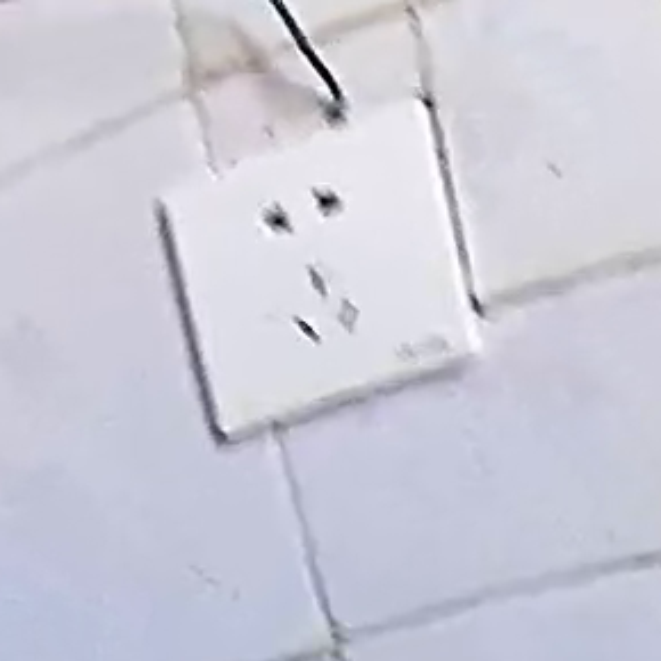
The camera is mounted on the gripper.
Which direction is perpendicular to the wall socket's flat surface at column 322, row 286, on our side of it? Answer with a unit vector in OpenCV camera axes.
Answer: [-0.41, -0.02, -0.91]
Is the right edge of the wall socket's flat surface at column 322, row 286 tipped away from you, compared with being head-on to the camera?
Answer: no
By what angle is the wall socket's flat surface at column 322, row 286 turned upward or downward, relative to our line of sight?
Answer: up by 3°
